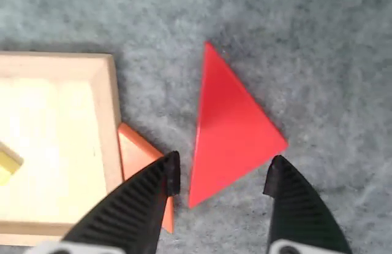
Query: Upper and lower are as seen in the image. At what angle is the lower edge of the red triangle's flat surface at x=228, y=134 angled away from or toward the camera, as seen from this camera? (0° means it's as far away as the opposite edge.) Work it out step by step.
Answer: Normal (right, down, forward): (-0.01, 0.46, -0.89)
Result: Away by 29°
